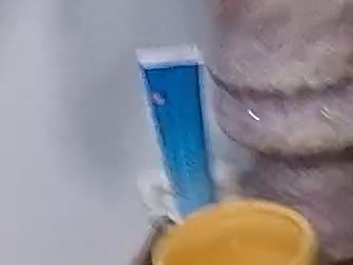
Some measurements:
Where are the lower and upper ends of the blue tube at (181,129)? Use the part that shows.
(198,213) and (167,44)
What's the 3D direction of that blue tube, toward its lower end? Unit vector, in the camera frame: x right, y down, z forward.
(0.18, 0.91, 0.37)
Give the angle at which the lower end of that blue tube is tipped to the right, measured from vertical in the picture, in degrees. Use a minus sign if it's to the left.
10
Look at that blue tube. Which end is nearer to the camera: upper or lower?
Upper.
